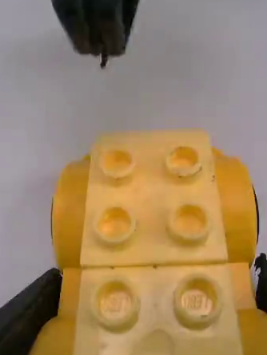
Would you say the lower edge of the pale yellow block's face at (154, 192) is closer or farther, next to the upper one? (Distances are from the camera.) Closer.
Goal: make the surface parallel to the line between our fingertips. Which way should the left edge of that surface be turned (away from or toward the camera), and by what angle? Turn it away from the camera by 2 deg.
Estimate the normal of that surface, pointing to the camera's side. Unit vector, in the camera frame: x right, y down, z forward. x=-0.05, y=-0.43, z=-0.90
